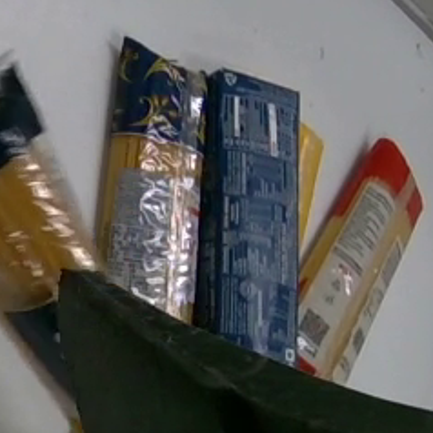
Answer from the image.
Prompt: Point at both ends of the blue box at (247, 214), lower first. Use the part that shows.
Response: (244, 361) and (250, 67)

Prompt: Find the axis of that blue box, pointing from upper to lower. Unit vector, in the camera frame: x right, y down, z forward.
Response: (-0.03, 0.95, -0.30)

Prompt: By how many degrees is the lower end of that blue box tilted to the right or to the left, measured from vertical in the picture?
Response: 1° left

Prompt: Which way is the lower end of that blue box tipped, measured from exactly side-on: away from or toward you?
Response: Toward

